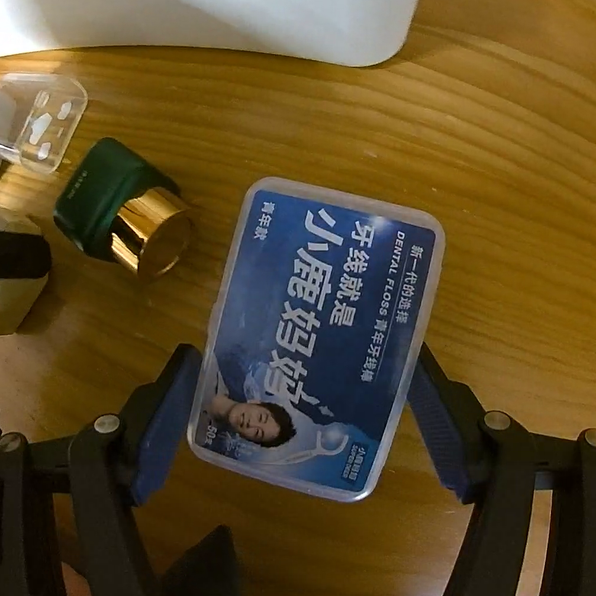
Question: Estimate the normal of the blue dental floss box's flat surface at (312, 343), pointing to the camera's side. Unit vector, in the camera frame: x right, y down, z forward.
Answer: [-0.12, 0.00, -0.99]

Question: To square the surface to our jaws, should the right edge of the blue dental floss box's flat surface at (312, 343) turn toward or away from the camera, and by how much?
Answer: turn it 6° away from the camera

